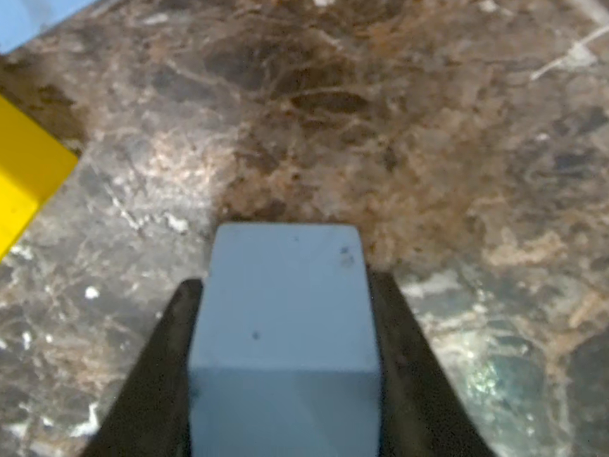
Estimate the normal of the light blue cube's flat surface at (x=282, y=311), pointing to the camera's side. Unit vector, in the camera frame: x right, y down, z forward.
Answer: x=0.04, y=-0.74, z=-0.68
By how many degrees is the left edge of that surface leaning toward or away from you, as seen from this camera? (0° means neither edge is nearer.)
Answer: 1 degree toward
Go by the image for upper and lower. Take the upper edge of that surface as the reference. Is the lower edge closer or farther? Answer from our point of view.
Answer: closer
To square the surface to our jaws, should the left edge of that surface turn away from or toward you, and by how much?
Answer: turn it 1 degree away from me
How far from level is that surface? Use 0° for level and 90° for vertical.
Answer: 86 degrees
